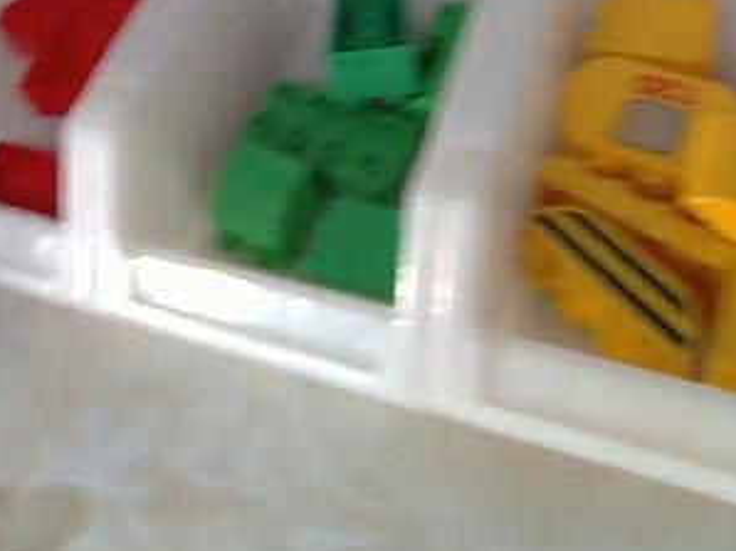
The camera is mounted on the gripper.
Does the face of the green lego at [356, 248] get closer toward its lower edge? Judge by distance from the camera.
Yes
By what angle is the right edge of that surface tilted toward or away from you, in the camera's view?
Toward by 14°
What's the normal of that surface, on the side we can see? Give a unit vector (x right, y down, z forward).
(-0.19, -0.50, -0.85)
